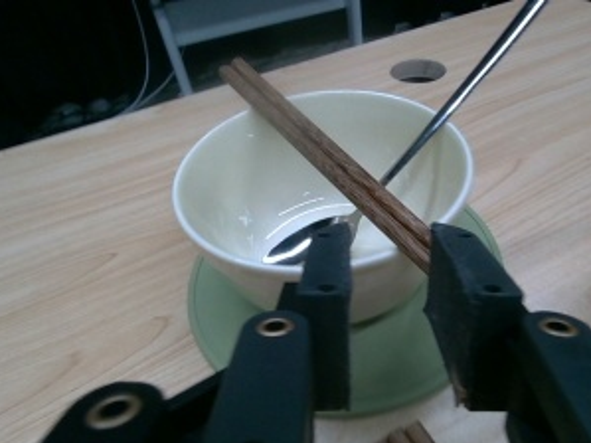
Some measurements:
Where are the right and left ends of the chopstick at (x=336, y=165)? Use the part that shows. (x=439, y=260) and (x=225, y=62)
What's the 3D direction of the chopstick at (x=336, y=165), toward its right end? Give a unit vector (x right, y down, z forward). [0.46, 0.56, -0.69]
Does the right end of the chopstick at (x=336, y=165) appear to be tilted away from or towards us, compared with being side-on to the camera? towards us
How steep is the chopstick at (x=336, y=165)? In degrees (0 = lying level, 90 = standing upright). 1 degree
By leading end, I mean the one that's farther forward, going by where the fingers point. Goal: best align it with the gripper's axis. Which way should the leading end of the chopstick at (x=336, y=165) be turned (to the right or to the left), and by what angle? turn it to the right by 35 degrees
